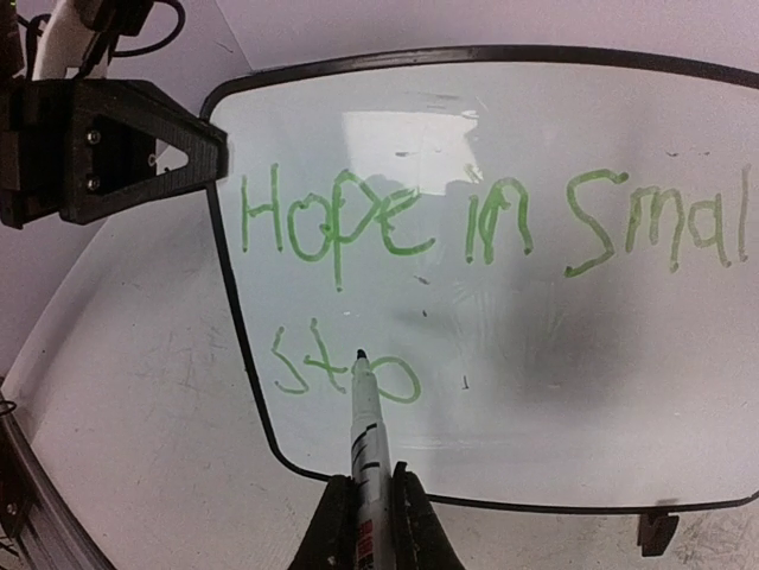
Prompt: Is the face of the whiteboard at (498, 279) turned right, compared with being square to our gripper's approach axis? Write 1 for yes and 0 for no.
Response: 0

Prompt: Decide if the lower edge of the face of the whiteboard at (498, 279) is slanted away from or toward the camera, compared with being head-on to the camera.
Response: Away

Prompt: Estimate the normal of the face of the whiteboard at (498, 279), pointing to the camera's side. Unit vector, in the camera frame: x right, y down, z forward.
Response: (-0.30, 0.37, -0.88)

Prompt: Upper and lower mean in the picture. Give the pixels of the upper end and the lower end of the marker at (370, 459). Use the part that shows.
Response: (364, 349) and (377, 569)

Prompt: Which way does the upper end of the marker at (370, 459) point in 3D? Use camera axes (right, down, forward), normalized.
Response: (-0.06, -0.37, 0.93)

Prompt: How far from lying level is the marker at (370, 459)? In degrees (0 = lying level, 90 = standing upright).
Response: 31 degrees

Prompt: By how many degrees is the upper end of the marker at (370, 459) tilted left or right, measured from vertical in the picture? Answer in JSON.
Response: {"direction": "left", "degrees": 3}

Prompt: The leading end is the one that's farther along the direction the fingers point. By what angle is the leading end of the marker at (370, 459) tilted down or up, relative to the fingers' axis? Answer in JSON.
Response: {"direction": "down", "degrees": 4}

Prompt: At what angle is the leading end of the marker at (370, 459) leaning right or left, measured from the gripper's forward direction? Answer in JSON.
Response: {"direction": "left", "degrees": 2}

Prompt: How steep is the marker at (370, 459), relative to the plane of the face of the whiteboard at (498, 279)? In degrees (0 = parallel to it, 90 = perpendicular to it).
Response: 69 degrees

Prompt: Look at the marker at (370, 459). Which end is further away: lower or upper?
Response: Upper

